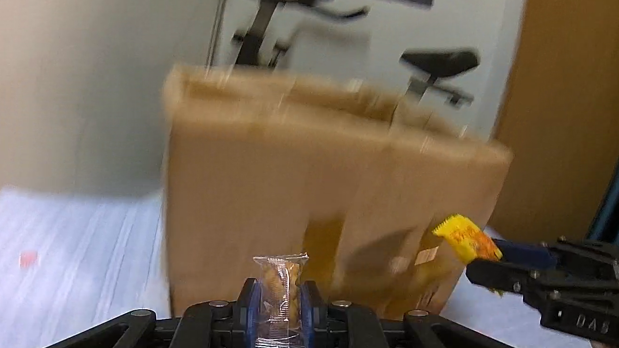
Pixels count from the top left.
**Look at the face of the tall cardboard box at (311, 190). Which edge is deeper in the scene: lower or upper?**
The lower edge.

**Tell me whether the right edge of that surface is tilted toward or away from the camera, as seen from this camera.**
Away from the camera.

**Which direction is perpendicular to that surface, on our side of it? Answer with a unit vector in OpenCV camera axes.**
(0.31, 0.42, -0.86)

